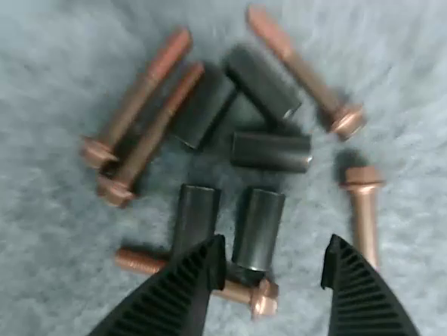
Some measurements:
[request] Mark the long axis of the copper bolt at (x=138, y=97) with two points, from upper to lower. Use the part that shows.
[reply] (x=187, y=29) and (x=88, y=165)
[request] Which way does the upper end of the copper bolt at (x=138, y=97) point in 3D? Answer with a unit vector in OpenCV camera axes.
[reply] x=0.57, y=-0.82, z=0.04
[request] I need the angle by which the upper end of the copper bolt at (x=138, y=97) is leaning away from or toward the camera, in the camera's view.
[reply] Away from the camera by 4 degrees
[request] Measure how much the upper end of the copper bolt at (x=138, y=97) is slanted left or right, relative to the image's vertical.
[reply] Right by 36 degrees
